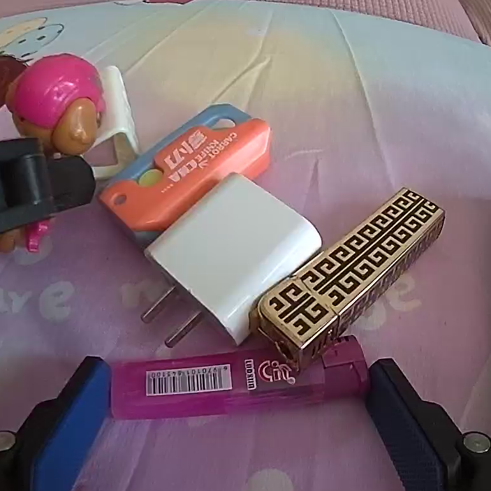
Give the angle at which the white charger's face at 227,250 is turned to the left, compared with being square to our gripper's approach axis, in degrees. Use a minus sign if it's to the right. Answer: 8
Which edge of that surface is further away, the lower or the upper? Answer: Upper
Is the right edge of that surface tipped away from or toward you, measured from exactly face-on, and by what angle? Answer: Toward by 7°
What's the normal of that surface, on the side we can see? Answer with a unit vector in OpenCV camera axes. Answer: x=-0.07, y=-0.47, z=-0.88
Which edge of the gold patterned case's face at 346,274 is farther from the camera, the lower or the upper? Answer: Upper
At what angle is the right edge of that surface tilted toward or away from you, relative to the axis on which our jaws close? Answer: Toward by 5°
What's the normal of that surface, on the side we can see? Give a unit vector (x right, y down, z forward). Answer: x=-0.06, y=-0.68, z=-0.73
